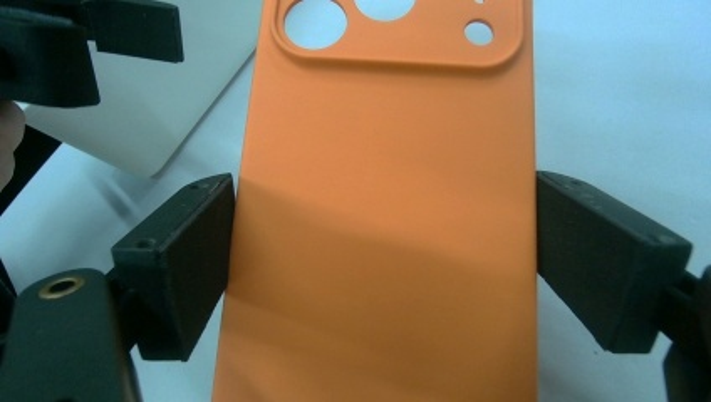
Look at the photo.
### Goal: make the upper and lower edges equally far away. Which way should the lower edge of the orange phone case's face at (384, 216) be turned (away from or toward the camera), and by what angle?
turn it 3° away from the camera

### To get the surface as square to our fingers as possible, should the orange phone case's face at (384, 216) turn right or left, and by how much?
turn it 3° right

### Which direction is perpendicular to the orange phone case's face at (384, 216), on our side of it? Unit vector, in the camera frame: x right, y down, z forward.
x=-0.05, y=-0.10, z=-0.99

